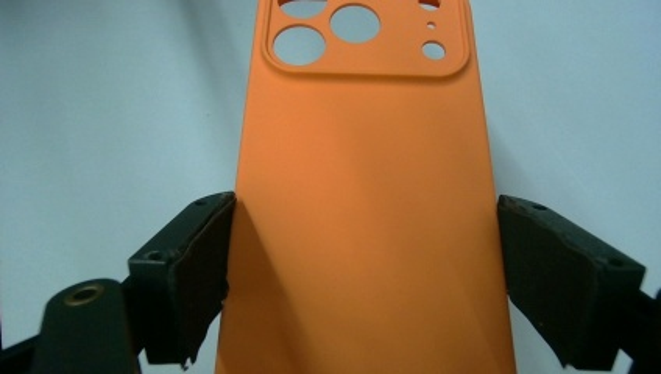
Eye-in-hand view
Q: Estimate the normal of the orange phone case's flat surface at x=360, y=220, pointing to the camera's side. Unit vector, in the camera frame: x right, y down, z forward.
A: (-0.01, -0.29, -0.96)
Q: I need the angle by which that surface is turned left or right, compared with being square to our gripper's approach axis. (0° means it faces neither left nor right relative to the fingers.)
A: 1° left
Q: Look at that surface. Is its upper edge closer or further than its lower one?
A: further
